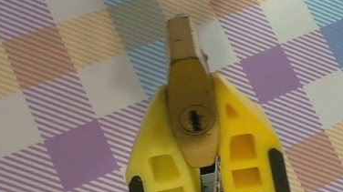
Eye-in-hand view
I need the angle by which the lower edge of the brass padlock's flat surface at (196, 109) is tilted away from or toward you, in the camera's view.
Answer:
away by 31°
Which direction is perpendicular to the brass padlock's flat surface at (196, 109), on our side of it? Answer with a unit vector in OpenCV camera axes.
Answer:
(-0.01, 0.48, -0.88)
